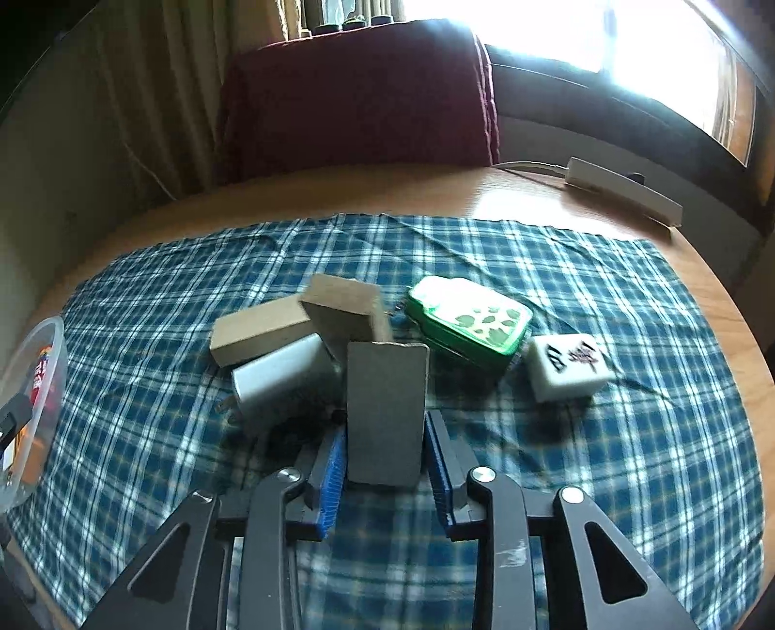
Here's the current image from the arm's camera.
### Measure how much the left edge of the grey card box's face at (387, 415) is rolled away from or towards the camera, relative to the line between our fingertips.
4 degrees away from the camera

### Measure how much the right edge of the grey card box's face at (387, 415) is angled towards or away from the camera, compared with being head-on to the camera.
4 degrees towards the camera

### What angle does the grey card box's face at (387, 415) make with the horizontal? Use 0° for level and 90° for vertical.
41 degrees

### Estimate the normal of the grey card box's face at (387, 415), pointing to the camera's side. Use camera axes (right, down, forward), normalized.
[-0.07, -0.04, -1.00]

